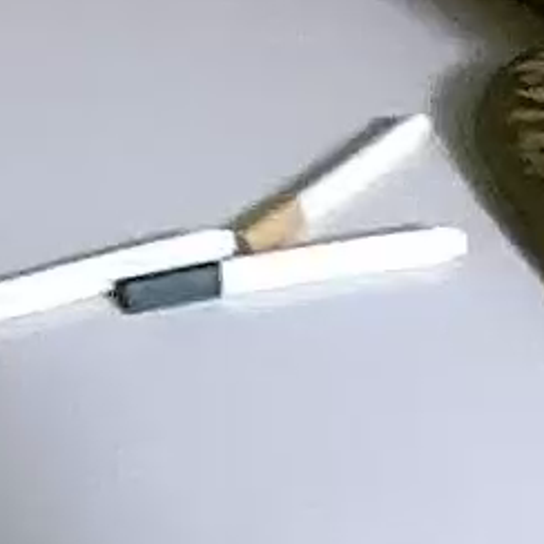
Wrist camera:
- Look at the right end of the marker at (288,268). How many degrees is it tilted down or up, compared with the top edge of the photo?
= Up by 9 degrees.
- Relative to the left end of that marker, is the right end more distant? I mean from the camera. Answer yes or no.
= Yes.
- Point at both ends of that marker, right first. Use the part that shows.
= (467,244) and (111,299)
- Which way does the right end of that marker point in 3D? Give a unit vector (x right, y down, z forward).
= x=0.86, y=-0.14, z=0.49
